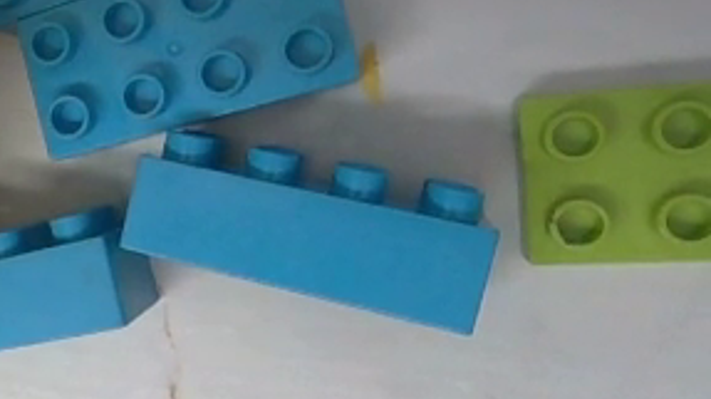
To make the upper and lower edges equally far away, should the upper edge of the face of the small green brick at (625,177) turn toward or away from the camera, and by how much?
turn it away from the camera by 2°
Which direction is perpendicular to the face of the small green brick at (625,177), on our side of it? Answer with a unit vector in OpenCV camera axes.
x=-0.01, y=0.04, z=-1.00
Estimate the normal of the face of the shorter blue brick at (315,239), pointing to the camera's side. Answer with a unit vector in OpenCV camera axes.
x=-0.04, y=0.08, z=-1.00
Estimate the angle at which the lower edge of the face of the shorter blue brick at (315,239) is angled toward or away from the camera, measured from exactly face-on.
away from the camera by 7°
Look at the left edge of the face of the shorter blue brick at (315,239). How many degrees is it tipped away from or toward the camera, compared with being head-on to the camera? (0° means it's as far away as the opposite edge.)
away from the camera by 4°
